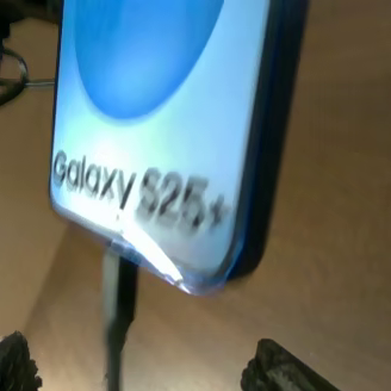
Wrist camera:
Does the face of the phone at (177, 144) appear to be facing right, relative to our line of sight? No.
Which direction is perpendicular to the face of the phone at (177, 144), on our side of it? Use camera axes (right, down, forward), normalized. x=-0.65, y=-0.05, z=-0.76
